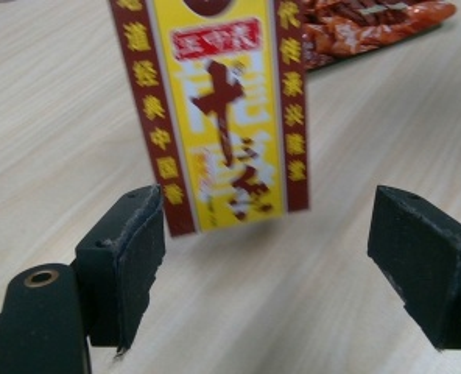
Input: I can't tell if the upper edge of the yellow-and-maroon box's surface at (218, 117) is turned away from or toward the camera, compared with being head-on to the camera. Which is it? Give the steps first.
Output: Normal (right, down, forward): [0.10, 0.38, -0.92]
Result: toward
